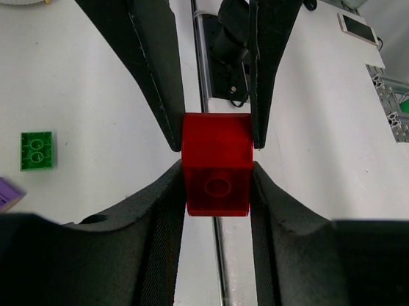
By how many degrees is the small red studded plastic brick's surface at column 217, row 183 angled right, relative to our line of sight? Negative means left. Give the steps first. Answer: Normal (right, down, forward): [-0.07, 0.62, -0.78]
Result: -3
